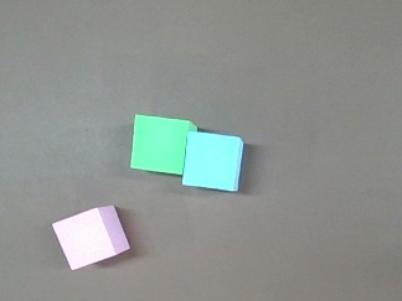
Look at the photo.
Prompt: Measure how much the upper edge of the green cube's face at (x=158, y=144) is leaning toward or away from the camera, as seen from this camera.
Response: away by 4 degrees

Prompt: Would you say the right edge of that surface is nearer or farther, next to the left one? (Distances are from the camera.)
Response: nearer

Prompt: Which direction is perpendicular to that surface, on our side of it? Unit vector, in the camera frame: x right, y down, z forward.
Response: x=-0.17, y=-0.06, z=-0.98

